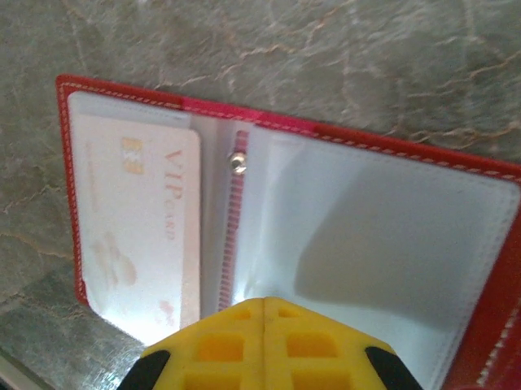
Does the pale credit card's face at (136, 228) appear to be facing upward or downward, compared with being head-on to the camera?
Downward

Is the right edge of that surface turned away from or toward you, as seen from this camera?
Toward me

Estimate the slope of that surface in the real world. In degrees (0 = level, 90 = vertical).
1°

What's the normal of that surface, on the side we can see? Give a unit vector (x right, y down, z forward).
[-0.46, 0.26, -0.85]

